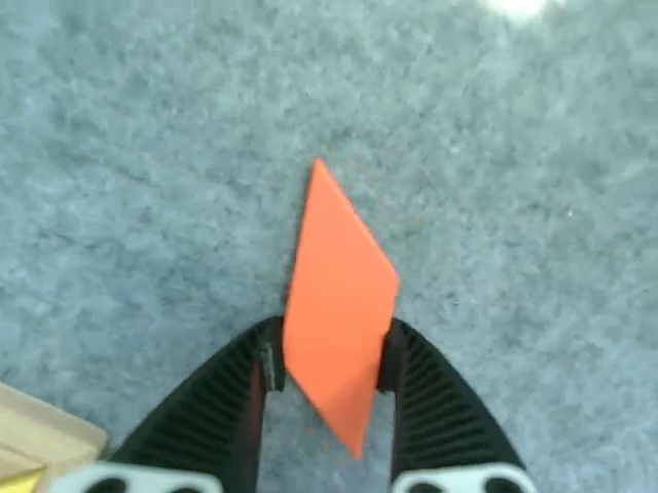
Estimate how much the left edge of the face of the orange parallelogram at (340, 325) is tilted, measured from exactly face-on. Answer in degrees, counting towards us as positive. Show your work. Normal (right, down, forward): (0.02, 0.17, -0.99)
Result: 3
